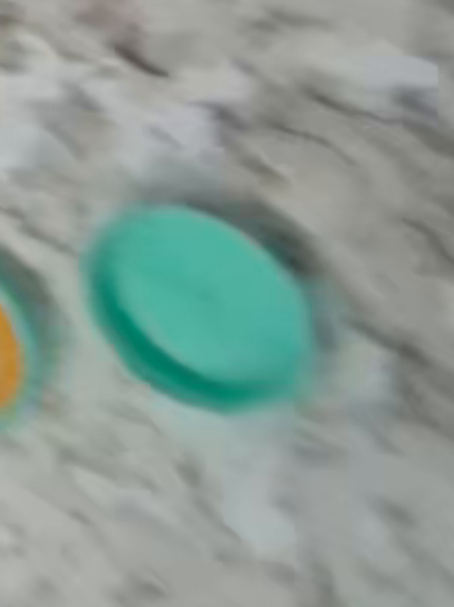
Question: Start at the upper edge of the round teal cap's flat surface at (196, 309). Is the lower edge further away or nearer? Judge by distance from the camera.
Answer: further away

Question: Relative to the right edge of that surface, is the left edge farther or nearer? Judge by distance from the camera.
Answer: farther

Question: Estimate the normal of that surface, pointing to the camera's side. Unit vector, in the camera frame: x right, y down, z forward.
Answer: [-0.15, 0.15, -0.98]

